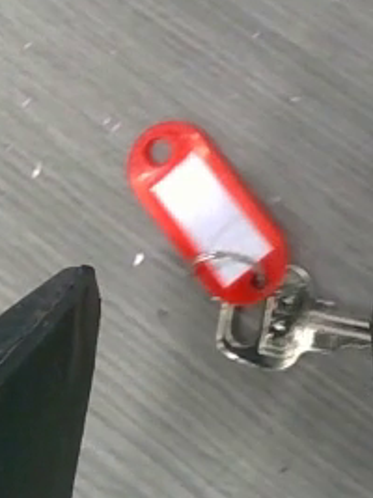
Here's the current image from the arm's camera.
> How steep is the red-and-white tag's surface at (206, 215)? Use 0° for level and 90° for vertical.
2 degrees
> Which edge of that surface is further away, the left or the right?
left
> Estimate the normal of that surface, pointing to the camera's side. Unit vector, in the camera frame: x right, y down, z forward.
[-0.33, 0.04, -0.94]
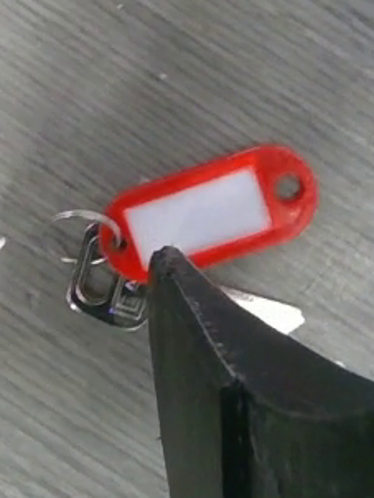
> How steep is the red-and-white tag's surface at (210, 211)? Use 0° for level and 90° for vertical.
6 degrees
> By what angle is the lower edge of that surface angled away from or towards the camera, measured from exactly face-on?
away by 6 degrees
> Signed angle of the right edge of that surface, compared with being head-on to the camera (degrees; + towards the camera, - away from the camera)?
-2
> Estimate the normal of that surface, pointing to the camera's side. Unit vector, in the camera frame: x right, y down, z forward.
[0.01, 0.15, -0.99]
